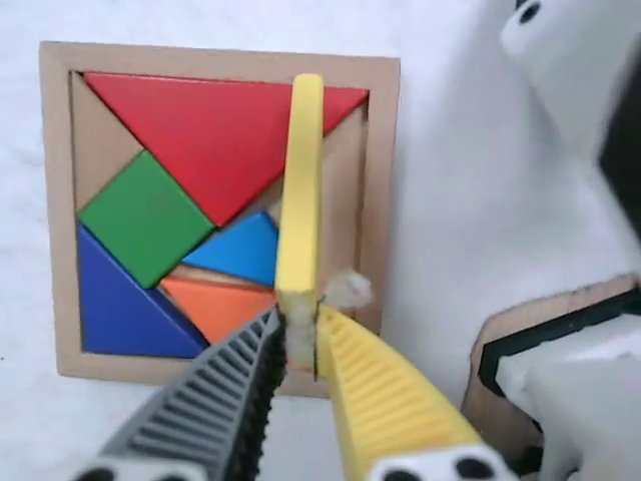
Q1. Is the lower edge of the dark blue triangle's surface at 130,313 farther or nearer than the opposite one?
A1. farther

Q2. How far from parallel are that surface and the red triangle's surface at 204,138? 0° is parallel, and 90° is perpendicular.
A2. 4 degrees

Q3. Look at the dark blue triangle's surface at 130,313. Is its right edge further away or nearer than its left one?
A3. nearer

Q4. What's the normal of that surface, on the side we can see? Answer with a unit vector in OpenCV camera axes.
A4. (-0.07, 0.20, -0.98)

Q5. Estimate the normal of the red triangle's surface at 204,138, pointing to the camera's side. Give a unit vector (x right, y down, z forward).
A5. (-0.05, 0.14, -0.99)

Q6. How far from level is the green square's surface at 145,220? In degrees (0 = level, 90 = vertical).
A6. 1 degree

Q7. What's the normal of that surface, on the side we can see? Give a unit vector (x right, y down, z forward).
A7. (-0.06, 0.16, -0.99)

